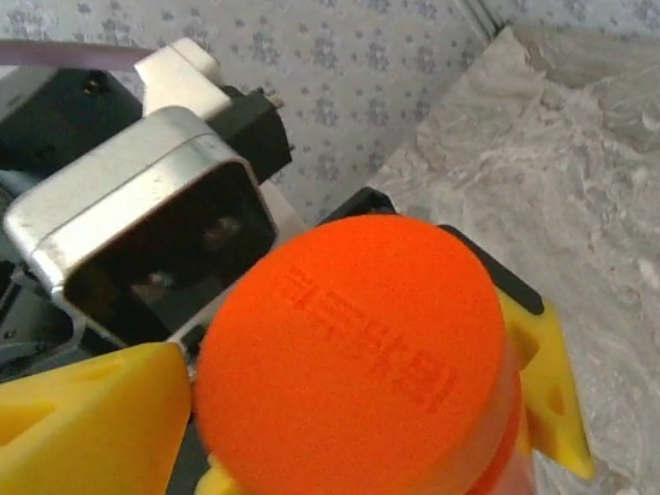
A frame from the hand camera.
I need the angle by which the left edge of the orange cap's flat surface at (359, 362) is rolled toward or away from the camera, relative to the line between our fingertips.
2° away
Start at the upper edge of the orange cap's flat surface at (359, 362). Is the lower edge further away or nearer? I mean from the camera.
Nearer
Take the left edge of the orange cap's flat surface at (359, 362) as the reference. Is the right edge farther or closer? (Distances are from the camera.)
Closer
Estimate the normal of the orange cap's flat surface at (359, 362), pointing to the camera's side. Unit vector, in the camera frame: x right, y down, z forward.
x=-0.20, y=-0.50, z=-0.84
